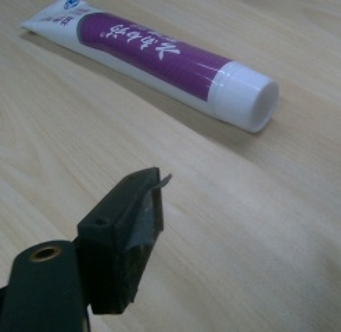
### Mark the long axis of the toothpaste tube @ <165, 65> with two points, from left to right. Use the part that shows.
<27, 6> and <273, 112>

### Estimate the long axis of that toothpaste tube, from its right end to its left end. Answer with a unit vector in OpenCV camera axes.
x=-0.70, y=-0.44, z=0.56

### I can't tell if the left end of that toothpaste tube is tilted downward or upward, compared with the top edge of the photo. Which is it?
Up.

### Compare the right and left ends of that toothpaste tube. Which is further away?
Left.

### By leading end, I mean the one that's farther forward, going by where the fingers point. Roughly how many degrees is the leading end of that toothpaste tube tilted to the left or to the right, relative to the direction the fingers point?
57 deg left.

